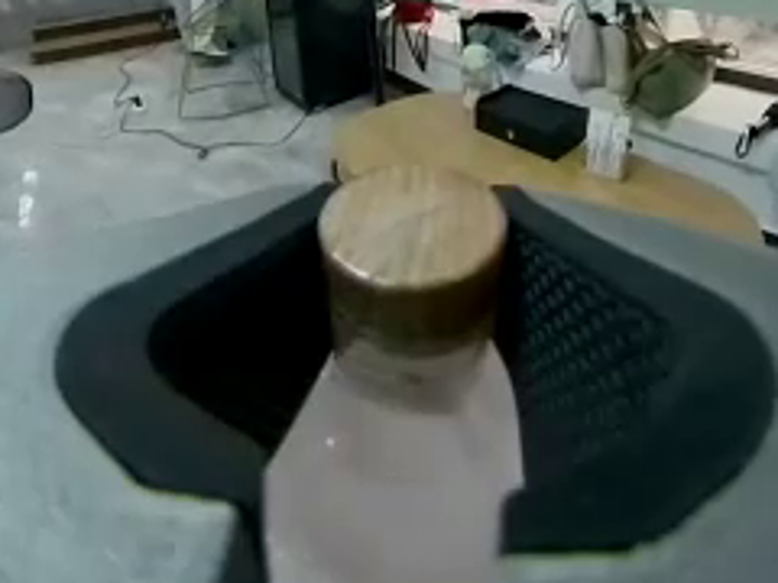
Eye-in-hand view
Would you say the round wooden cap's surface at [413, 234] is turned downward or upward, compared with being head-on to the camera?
Up
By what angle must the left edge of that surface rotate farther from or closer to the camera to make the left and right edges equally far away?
Turn it closer to the camera by 2 deg
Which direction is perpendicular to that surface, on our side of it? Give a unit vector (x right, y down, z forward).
(-0.06, -0.42, -0.91)
